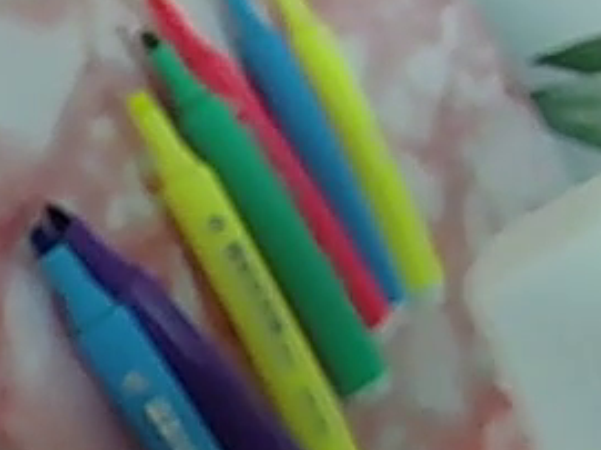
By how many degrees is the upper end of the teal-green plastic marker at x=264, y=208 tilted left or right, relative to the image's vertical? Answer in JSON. {"direction": "left", "degrees": 32}
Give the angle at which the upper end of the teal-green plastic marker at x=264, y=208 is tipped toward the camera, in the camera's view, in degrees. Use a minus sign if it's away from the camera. 2
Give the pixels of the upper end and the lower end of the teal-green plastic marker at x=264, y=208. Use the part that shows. x=148, y=33 and x=369, y=388
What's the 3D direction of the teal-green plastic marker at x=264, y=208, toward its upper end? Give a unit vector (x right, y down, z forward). (-0.55, -0.83, -0.06)
